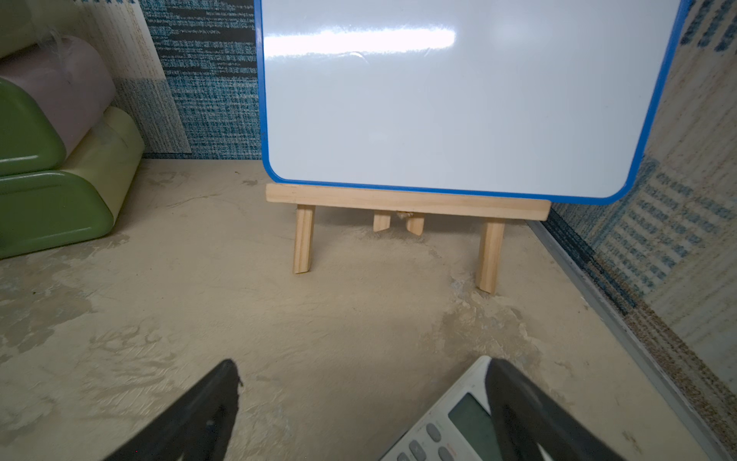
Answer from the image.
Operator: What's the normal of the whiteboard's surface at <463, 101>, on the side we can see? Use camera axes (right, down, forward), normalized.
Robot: x=-0.04, y=0.29, z=-0.96
